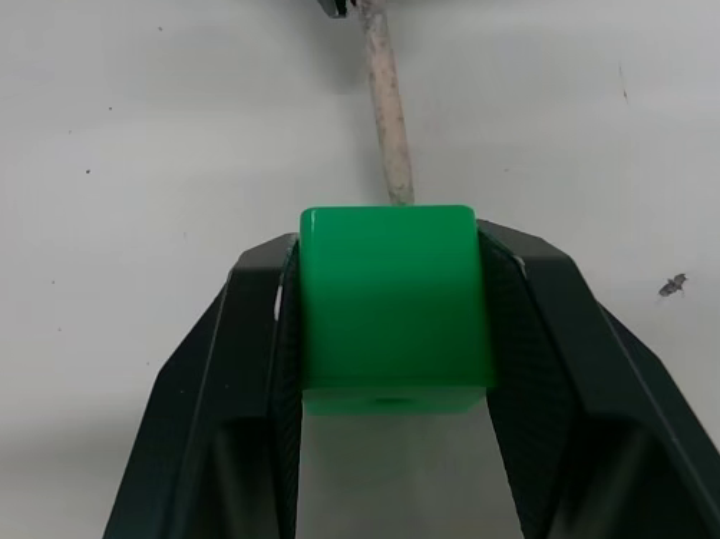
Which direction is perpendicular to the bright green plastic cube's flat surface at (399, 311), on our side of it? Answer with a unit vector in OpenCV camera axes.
[0.03, -0.29, -0.96]
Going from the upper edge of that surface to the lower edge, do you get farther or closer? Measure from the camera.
Closer
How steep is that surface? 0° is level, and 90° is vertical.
5°
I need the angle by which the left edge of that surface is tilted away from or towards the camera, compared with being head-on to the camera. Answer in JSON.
{"direction": "towards", "degrees": 6}
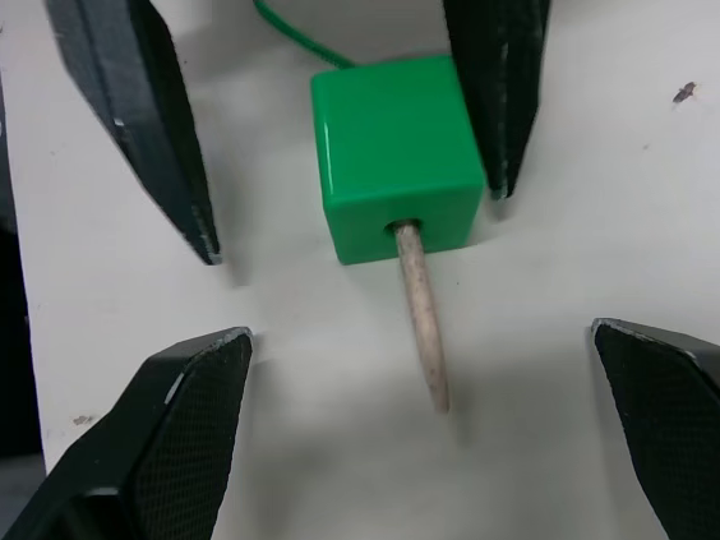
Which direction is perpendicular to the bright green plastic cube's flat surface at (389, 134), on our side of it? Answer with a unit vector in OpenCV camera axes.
[-0.09, -0.36, -0.93]
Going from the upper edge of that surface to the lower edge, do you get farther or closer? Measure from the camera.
Closer
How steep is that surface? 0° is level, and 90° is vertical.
1°
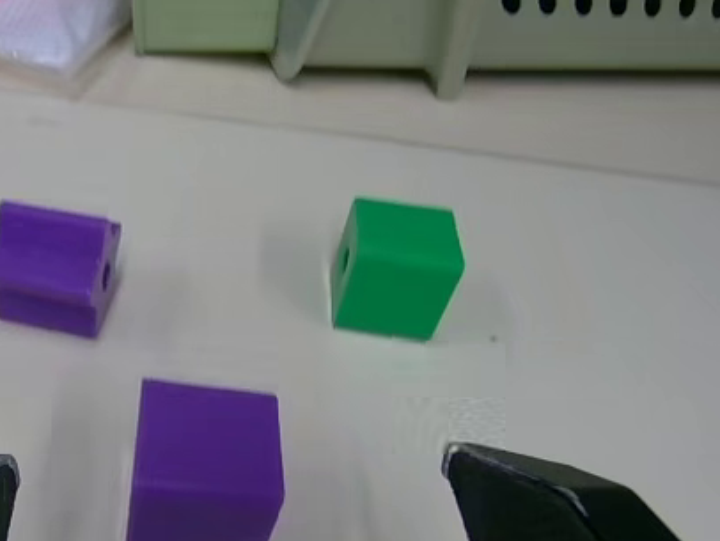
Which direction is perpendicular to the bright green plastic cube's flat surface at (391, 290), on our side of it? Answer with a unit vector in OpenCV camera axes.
[0.05, 0.61, -0.79]
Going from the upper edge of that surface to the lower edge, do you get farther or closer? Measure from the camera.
Farther
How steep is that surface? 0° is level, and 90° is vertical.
89°
